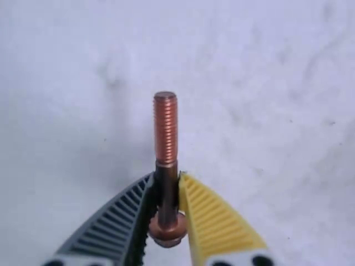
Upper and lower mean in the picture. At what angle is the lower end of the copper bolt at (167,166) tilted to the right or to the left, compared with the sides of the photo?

to the right by 1°

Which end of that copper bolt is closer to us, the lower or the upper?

the upper end

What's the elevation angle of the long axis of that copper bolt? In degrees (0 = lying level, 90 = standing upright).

3°

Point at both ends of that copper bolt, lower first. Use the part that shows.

(168,247) and (166,91)

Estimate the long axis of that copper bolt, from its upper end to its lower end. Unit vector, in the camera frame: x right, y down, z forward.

x=0.00, y=0.91, z=0.41

